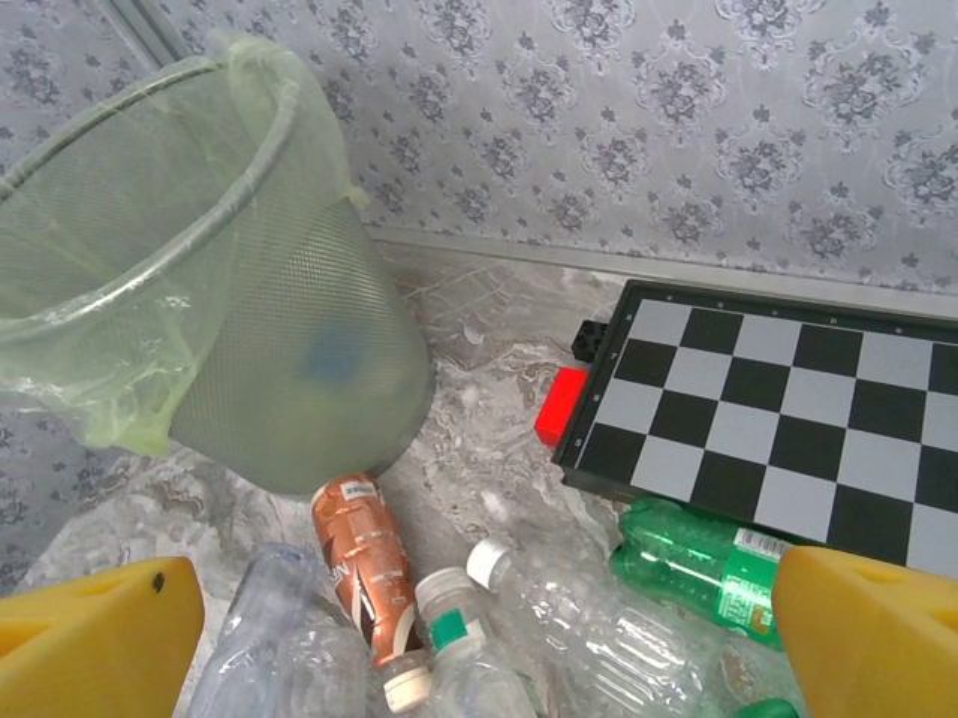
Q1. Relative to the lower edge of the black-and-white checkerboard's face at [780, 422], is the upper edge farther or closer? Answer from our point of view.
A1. Farther

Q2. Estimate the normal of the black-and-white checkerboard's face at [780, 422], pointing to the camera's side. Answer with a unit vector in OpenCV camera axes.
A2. x=-0.31, y=-0.57, z=-0.76

